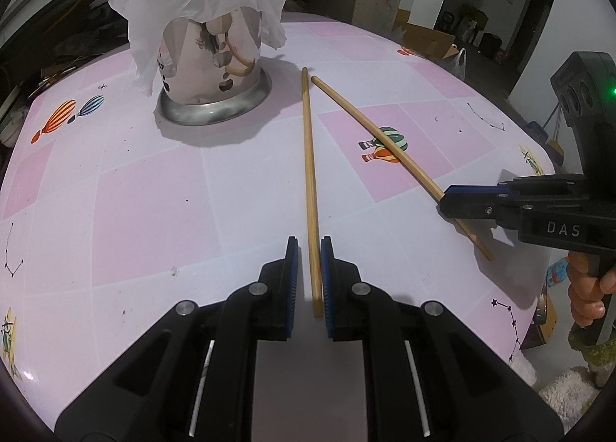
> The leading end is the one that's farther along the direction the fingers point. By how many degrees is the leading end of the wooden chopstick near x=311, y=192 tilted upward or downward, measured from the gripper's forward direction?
40° upward
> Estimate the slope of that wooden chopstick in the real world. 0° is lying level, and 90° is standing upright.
0°
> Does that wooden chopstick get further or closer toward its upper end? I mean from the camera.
Further
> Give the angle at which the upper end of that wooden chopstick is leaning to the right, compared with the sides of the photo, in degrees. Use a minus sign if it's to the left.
-3
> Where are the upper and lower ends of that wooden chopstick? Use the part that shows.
x=304, y=67 and x=317, y=317
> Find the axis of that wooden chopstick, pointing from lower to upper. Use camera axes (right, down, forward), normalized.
x=-0.04, y=-0.90, z=0.44
